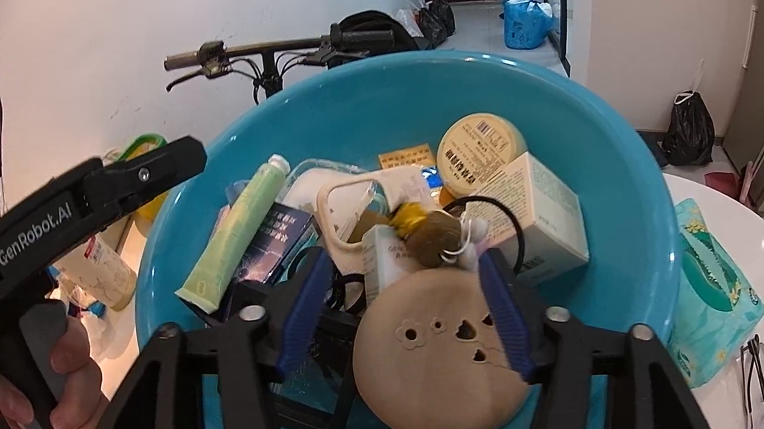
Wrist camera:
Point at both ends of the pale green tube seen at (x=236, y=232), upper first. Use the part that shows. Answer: (x=283, y=158) and (x=195, y=308)
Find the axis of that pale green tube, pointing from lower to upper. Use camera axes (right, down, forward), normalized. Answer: [0.29, -0.79, 0.54]
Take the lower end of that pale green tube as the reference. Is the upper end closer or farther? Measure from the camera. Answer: Farther
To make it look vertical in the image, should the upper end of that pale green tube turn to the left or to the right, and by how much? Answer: Turn it left by 31°
